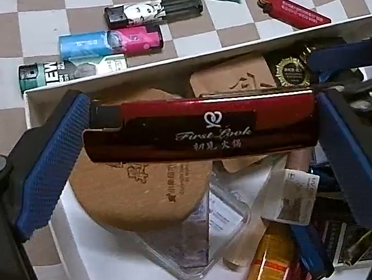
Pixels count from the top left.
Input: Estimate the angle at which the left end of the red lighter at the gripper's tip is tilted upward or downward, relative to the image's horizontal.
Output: downward by 5 degrees
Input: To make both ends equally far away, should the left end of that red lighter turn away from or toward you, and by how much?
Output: turn it toward me by 2 degrees
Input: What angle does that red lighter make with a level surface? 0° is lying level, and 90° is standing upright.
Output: 20 degrees
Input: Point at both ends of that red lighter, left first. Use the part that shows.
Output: <82, 136> and <319, 115>
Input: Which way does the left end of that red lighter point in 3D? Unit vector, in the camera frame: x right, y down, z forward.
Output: (-0.99, 0.08, 0.07)
